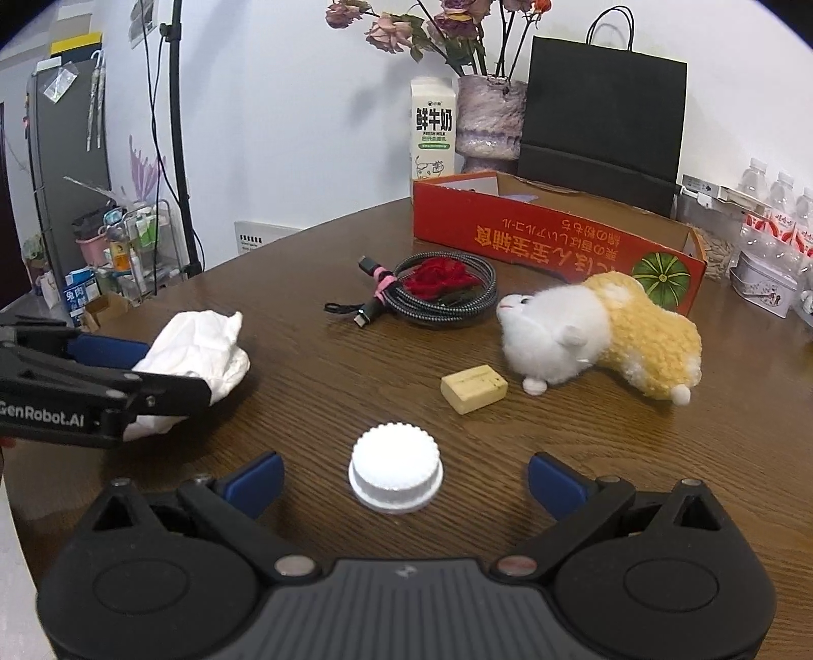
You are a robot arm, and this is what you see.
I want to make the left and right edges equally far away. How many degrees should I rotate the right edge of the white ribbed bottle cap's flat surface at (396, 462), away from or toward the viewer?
turn it 3 degrees toward the viewer
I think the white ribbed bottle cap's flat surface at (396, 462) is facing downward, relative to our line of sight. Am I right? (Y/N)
N
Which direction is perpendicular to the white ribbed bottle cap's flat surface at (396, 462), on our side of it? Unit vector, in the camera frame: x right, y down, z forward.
(0.06, -0.84, -0.53)
